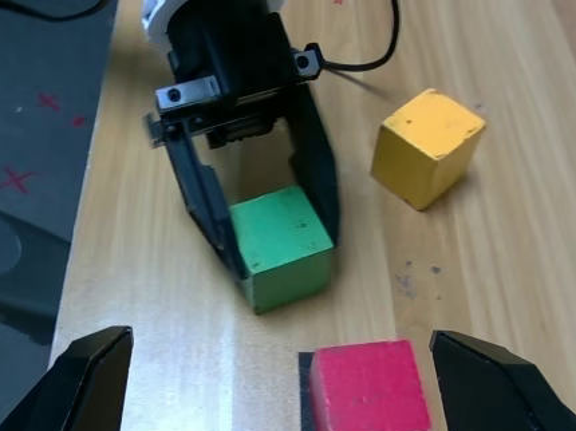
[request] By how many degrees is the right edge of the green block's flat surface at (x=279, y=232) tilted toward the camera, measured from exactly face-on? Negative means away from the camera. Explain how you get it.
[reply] Normal (right, down, forward): (0.08, -0.61, -0.79)
Result: -5
